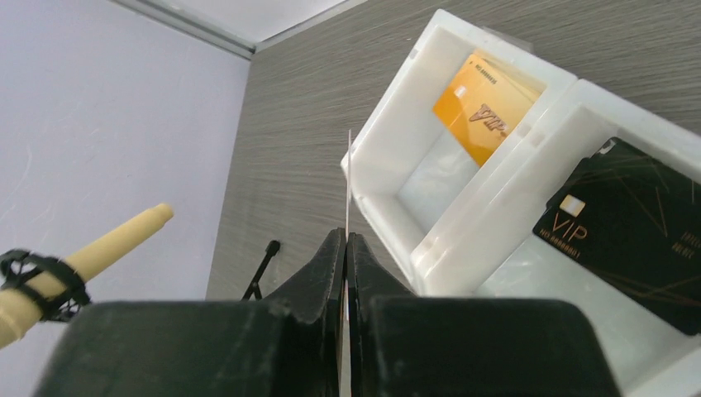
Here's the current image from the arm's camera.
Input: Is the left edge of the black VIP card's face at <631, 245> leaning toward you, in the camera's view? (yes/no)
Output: no
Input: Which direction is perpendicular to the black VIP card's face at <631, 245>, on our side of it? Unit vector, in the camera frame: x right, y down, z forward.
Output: [-0.74, -0.17, -0.65]
